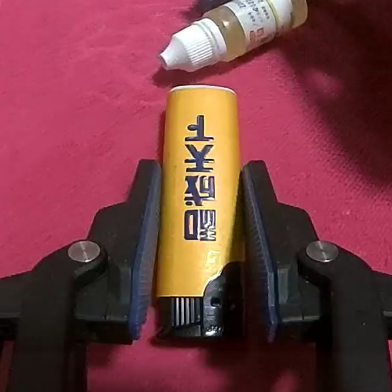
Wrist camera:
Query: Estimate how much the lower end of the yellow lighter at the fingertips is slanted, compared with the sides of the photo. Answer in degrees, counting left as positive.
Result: 0
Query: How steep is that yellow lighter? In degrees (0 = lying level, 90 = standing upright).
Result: 4 degrees.
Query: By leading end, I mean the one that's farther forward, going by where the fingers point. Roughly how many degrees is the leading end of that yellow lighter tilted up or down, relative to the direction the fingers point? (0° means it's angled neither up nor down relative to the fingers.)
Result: Up by 42 degrees.
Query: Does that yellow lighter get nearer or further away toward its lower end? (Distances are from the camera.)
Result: Nearer.
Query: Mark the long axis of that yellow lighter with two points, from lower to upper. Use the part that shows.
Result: (199, 338) and (198, 86)
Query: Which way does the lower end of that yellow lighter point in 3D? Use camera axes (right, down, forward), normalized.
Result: [0.00, 0.96, -0.29]
